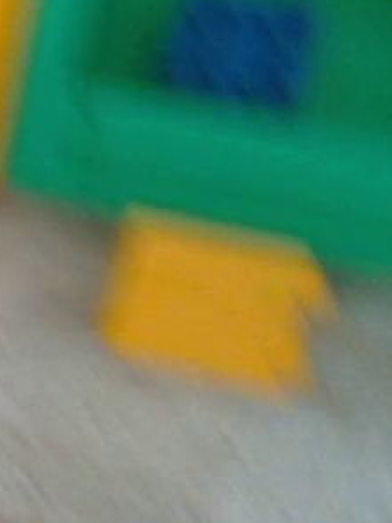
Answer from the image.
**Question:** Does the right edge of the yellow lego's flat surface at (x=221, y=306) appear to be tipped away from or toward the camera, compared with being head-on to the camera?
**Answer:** away from the camera

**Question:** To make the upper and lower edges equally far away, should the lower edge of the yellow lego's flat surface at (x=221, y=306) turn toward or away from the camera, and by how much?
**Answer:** 0 degrees

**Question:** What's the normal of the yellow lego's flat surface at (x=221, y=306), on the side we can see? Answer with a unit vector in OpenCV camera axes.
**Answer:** [0.20, -0.07, -0.98]

